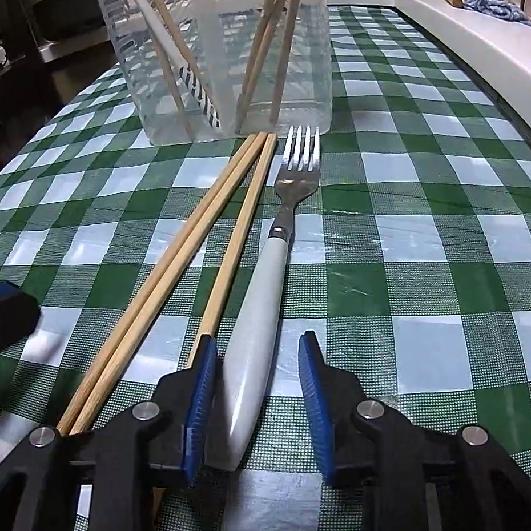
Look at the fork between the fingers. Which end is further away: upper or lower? the upper end
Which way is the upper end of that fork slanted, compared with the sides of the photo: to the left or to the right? to the right
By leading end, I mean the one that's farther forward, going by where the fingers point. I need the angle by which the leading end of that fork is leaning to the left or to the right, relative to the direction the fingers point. to the right by 15°
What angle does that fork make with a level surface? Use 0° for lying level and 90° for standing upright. 3°
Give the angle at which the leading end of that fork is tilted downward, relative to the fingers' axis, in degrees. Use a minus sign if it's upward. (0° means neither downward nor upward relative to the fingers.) -34
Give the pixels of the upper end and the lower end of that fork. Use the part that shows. (x=307, y=126) and (x=218, y=468)
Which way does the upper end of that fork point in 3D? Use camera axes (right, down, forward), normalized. [0.20, -0.74, 0.64]
